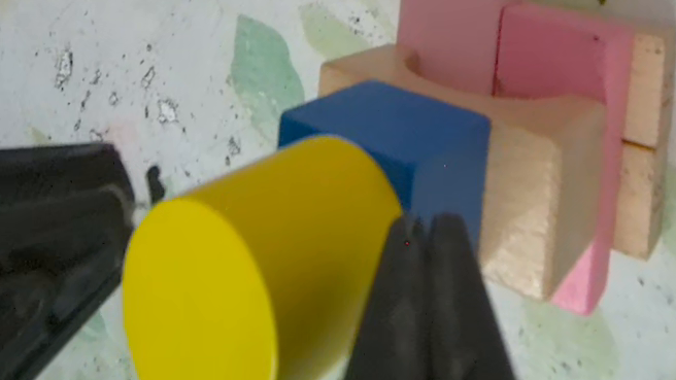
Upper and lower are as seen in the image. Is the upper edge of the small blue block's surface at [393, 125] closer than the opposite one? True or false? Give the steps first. Normal (right, down, forward): x=0.09, y=-0.90, z=-0.43
Result: false
